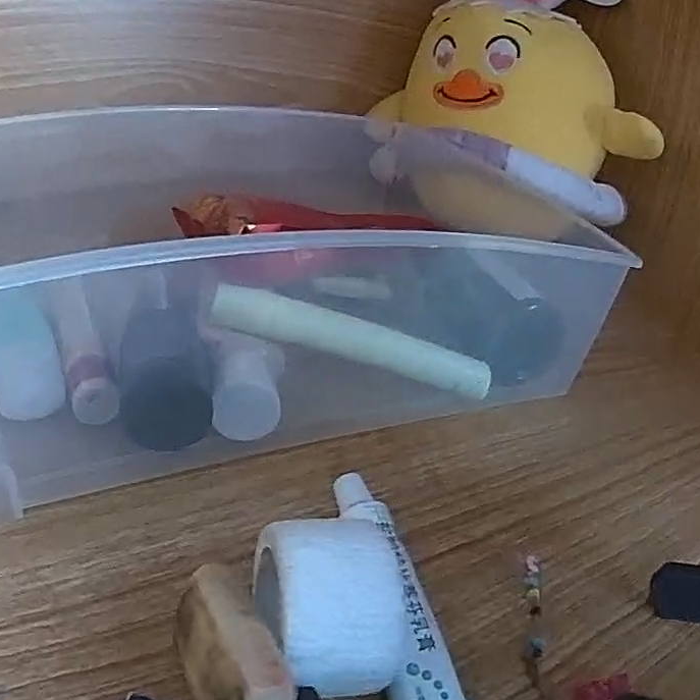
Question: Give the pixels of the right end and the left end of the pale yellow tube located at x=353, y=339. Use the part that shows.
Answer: x=490, y=386 and x=211, y=301

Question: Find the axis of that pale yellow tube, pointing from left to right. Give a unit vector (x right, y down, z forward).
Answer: [0.65, 0.17, 0.74]

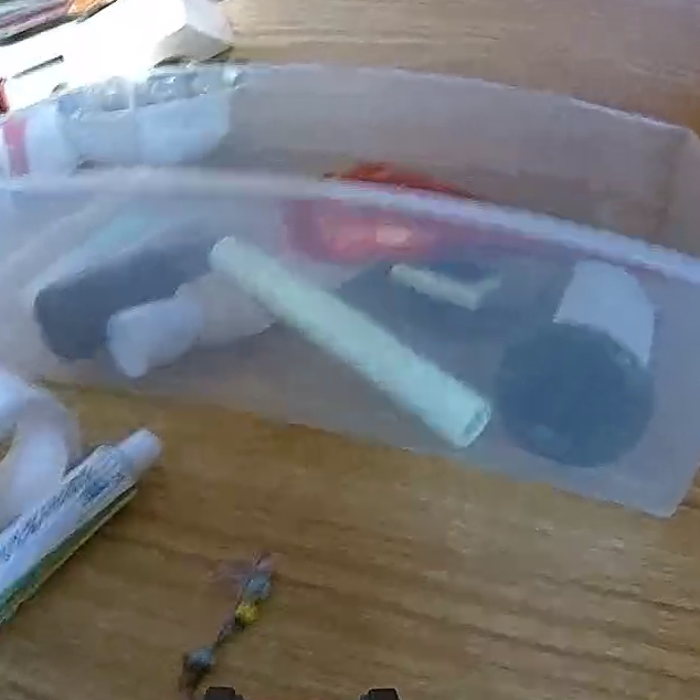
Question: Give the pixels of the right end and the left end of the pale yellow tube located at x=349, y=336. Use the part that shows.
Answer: x=480, y=433 and x=214, y=245

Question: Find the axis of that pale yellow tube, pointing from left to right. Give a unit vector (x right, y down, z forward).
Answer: [0.80, 0.58, 0.15]

